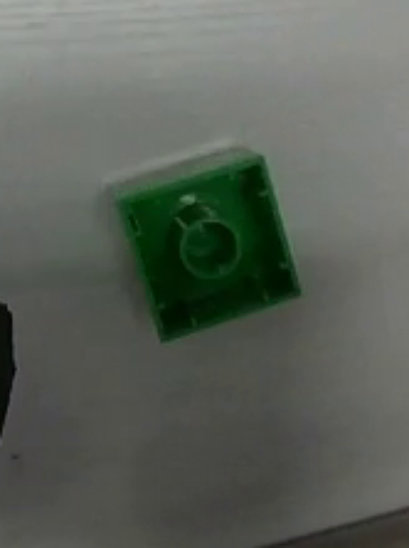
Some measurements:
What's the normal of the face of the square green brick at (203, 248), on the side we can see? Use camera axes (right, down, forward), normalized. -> [0.15, 0.28, -0.95]
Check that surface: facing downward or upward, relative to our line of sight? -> Down.
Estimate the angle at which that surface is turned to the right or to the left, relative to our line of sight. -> 9 degrees right.
